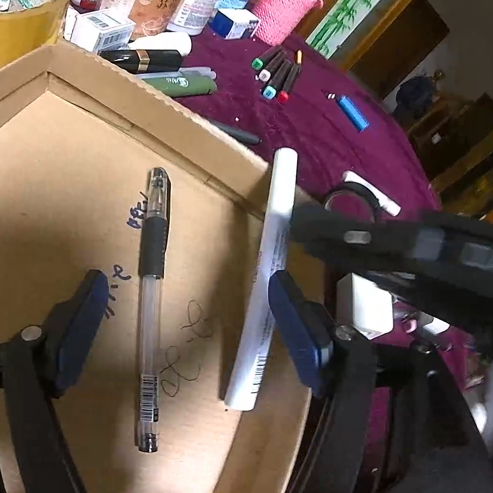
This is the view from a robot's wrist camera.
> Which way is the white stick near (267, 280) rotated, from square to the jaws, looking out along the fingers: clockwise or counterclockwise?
Clockwise
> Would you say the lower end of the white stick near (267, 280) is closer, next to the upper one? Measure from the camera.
Yes
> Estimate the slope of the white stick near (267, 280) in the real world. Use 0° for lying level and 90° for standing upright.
16 degrees
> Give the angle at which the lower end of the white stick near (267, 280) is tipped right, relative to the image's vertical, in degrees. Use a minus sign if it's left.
-11
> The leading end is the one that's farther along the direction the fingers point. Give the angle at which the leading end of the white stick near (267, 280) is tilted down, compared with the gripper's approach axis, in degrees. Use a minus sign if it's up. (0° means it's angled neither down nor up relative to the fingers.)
-51
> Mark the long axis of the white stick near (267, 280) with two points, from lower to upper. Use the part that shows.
(235, 409) and (285, 148)
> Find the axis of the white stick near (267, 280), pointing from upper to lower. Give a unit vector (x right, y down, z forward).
(-0.18, 0.94, -0.27)
